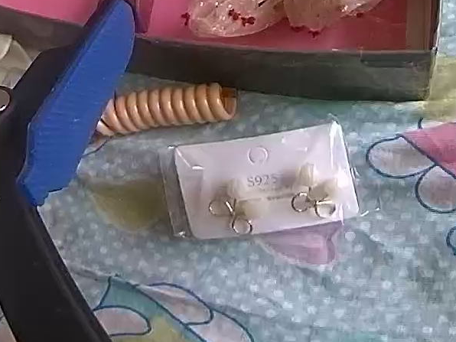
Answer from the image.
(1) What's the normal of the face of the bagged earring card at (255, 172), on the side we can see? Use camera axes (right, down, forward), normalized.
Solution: x=-0.18, y=0.13, z=-0.98
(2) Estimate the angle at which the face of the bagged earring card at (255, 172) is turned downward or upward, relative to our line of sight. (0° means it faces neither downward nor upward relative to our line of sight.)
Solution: 8 deg downward.
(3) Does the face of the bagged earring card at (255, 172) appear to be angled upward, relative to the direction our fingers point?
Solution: Yes.
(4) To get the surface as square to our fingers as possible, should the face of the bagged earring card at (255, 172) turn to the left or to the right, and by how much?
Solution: Turn it 2 deg to the right.
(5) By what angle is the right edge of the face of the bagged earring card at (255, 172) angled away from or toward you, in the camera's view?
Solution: 7 deg toward me.
